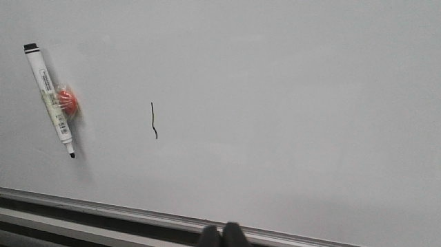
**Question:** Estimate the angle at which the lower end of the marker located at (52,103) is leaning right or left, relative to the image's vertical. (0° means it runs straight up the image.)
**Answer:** 21° right

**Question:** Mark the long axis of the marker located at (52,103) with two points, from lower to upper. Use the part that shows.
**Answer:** (72,158) and (29,43)

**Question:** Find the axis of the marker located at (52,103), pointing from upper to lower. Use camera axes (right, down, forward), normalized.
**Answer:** (0.17, 0.94, 0.29)

